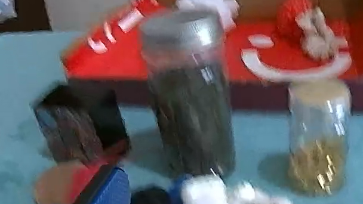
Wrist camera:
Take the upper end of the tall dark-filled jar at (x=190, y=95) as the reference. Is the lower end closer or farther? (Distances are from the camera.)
Farther.
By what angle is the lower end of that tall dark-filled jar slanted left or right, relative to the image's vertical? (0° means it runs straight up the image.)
Right by 11 deg.
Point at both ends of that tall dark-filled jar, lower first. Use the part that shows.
(x=207, y=180) and (x=175, y=10)
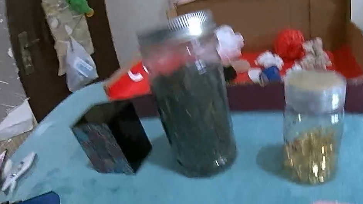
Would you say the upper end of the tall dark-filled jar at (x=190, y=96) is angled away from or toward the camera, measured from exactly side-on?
Toward.
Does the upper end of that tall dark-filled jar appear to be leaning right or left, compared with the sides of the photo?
Left.
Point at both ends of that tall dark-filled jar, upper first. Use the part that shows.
(x=173, y=17) and (x=213, y=174)
